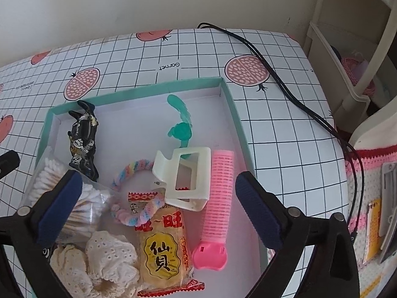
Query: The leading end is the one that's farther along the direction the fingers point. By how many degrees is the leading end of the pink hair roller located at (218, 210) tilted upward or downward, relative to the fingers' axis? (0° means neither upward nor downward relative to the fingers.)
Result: 43 degrees up.
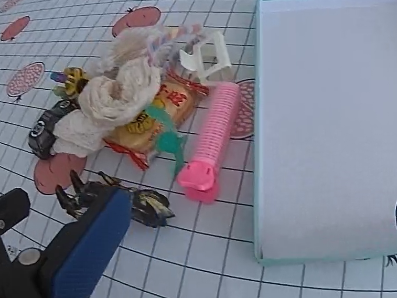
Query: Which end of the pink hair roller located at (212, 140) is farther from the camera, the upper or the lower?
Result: Upper.
